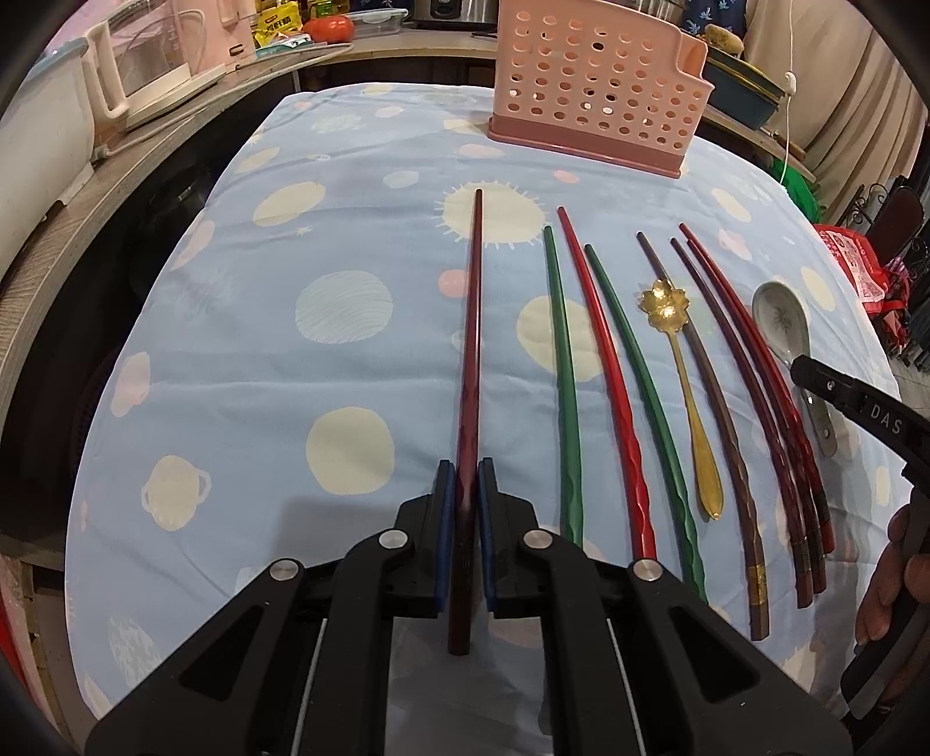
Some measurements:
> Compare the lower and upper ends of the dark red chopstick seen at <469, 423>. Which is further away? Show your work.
Ends: upper <478, 189>; lower <458, 655>
Axis, lower to upper (right, down, forward): (0.04, -0.87, 0.49)
Result: The upper end
